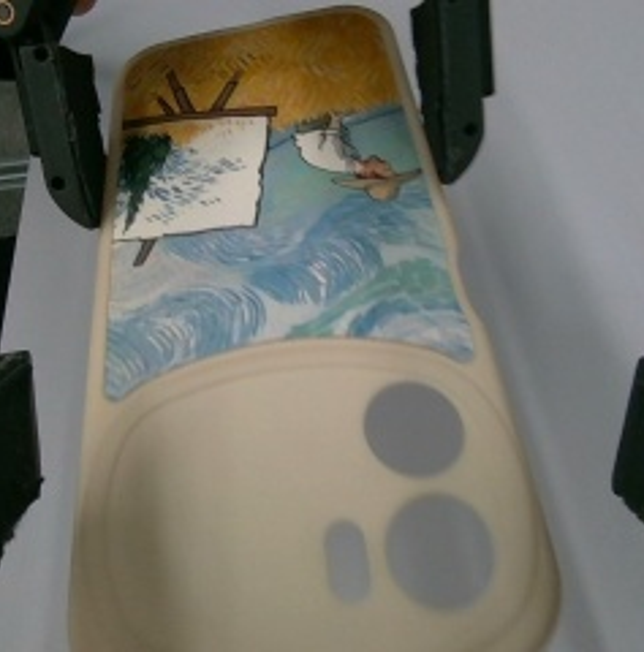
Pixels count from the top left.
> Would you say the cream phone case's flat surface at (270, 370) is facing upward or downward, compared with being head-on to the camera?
Up
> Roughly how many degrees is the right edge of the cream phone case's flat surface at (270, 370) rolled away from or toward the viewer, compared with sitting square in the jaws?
4° toward
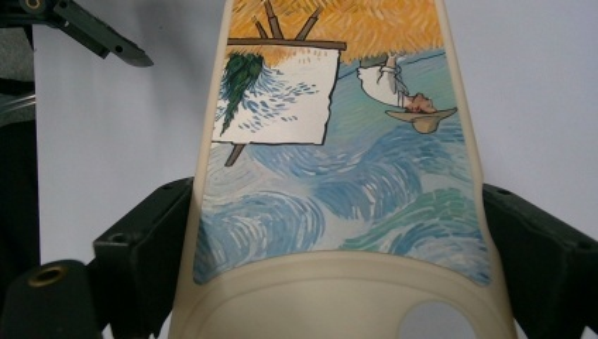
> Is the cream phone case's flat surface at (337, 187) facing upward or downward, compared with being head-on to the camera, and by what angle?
16° up
